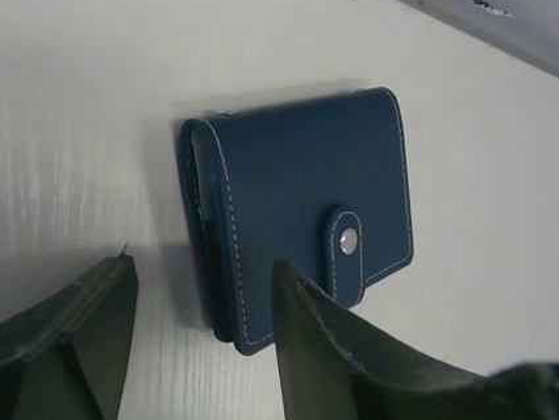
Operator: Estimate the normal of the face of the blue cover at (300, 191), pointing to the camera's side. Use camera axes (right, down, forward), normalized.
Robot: (0.70, 0.04, -0.72)
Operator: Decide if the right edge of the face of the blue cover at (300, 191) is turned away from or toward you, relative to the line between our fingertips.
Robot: away
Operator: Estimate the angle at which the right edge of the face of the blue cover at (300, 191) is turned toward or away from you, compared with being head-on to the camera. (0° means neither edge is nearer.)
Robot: away by 47°
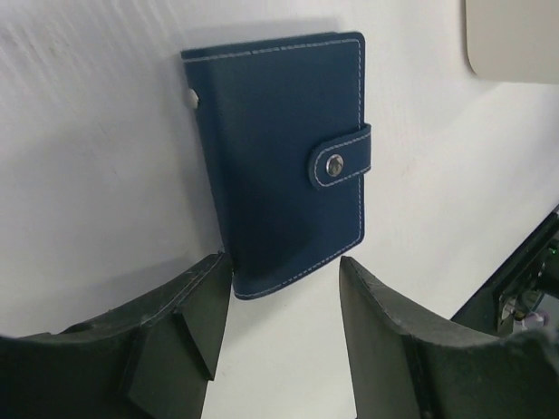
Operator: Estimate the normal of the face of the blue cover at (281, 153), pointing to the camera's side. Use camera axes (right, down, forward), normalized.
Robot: (0.52, 0.34, -0.78)
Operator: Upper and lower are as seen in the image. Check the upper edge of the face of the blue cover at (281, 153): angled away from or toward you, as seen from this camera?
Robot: toward
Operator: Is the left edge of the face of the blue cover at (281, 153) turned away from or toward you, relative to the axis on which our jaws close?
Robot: toward
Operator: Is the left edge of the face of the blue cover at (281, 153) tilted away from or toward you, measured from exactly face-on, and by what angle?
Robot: toward by 32°
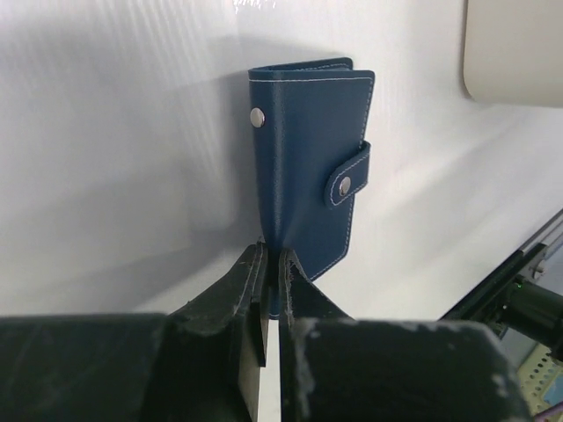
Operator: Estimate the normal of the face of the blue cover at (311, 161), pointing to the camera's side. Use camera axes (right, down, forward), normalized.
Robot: (0.72, 0.32, -0.62)
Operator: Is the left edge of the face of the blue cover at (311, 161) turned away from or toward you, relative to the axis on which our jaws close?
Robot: toward
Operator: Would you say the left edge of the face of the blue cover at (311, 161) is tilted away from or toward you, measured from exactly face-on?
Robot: toward
